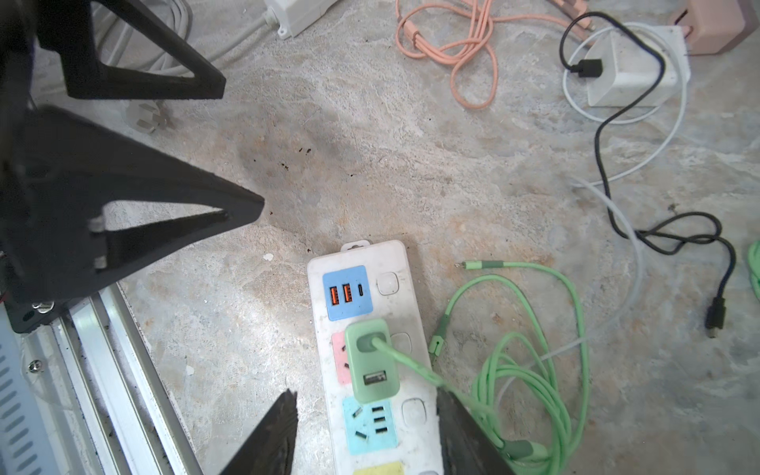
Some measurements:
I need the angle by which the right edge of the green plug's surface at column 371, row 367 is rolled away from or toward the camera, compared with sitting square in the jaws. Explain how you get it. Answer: Normal (right, down, forward): (0.11, -0.23, -0.97)
Line between the fingertips: (1.00, 0.00, 0.06)
Result: 3 degrees away.
